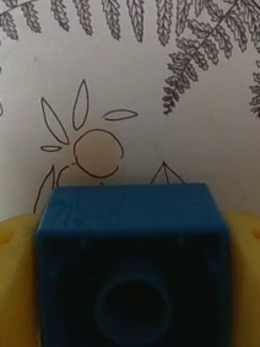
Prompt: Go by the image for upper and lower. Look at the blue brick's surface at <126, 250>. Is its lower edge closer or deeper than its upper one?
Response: Deeper

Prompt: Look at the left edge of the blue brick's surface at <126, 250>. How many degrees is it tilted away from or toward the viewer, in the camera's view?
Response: Toward by 4 degrees

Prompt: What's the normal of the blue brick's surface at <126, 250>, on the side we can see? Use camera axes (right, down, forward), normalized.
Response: x=0.07, y=0.30, z=-0.95

